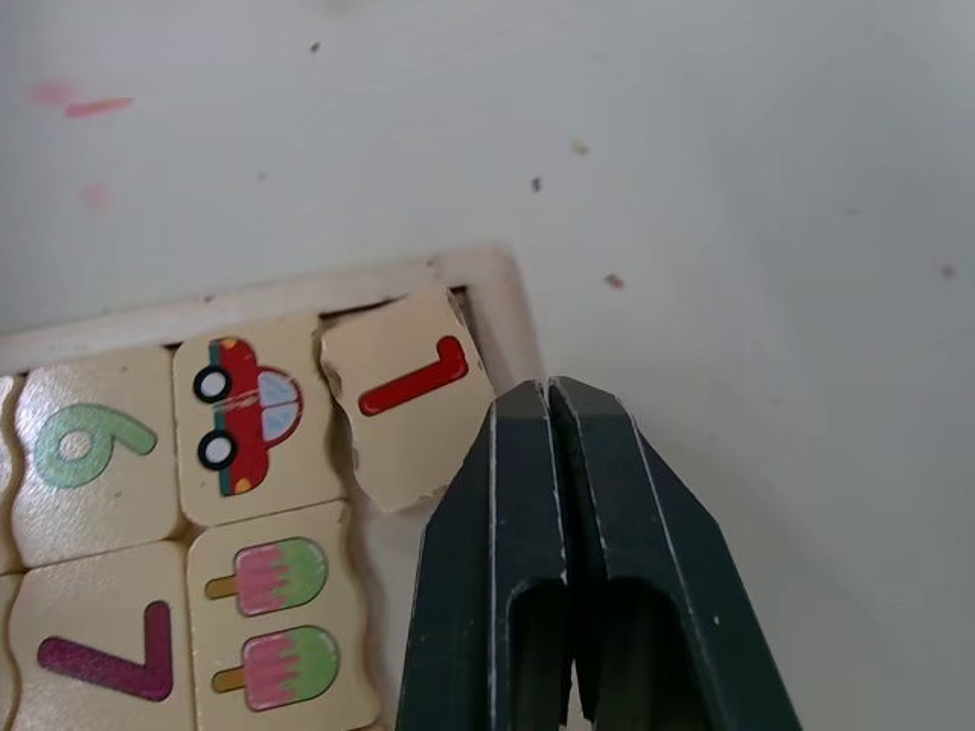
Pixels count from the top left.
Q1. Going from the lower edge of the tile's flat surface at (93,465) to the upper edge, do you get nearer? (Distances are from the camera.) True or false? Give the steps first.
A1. Normal (right, down, forward): [0.01, -0.30, -0.95]
Result: False

